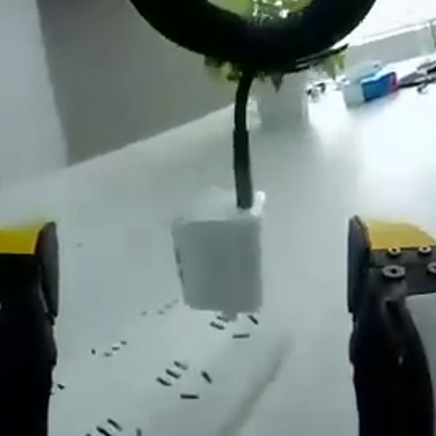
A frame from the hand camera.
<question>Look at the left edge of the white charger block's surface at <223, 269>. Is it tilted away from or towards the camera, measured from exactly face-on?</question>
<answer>Away</answer>
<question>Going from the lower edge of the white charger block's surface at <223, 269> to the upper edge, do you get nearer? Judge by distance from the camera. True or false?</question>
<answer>True</answer>
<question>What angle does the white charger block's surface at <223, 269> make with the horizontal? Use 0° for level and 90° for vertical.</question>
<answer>87 degrees</answer>
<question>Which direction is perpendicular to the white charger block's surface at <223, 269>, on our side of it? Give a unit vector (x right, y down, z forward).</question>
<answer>x=-0.21, y=0.39, z=-0.90</answer>
